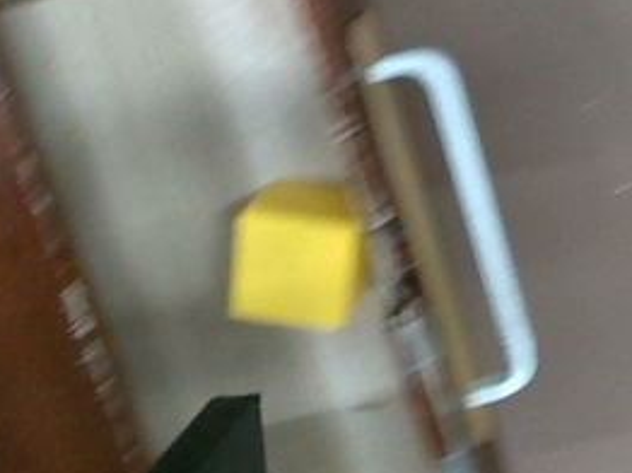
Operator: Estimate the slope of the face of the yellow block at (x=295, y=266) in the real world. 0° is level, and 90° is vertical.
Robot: 4 degrees
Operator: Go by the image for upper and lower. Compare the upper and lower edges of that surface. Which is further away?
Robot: The lower edge
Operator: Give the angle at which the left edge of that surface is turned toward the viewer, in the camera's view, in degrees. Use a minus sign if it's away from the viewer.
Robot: -24
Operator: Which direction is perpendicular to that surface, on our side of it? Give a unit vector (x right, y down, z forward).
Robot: x=-0.36, y=0.37, z=-0.86
